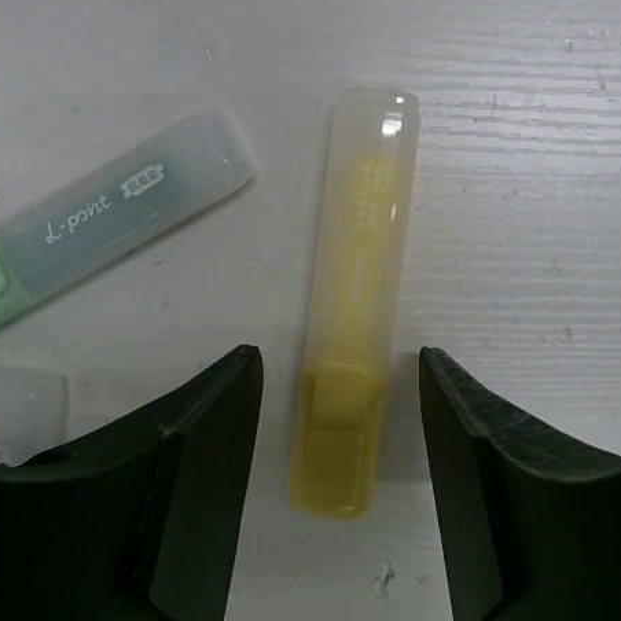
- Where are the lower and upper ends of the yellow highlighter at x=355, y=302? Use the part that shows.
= x=326, y=517 and x=384, y=88
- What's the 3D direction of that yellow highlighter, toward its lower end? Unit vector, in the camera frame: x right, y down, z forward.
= (-0.14, 0.99, 0.01)
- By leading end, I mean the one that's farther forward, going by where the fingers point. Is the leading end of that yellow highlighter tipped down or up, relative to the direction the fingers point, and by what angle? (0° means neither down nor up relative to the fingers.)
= up by 38°
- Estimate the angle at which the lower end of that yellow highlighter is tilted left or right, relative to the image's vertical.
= left by 8°
